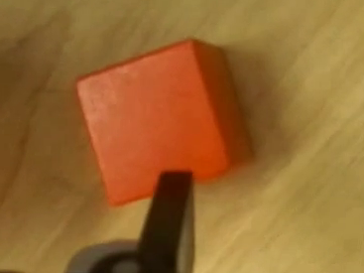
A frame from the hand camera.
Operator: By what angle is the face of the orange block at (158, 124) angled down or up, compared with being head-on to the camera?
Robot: 4° down
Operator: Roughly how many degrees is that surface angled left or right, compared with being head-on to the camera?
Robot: 20° left
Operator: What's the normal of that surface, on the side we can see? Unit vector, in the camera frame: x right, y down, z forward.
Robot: x=-0.31, y=0.07, z=-0.95
